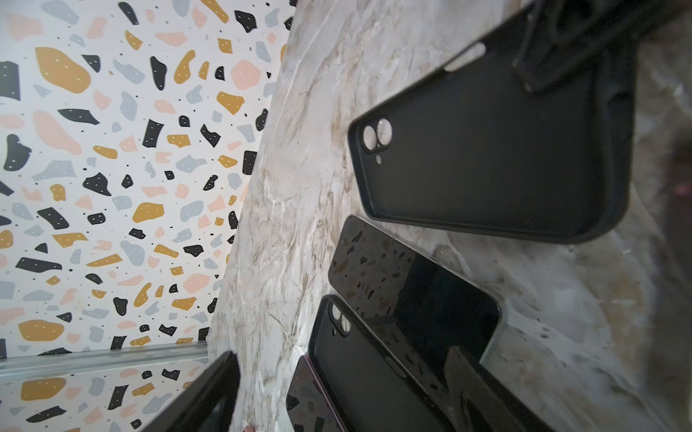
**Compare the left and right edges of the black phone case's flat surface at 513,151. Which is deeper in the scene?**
The left edge.

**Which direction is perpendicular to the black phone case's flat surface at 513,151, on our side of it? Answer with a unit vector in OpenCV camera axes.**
x=-0.89, y=0.19, z=-0.41

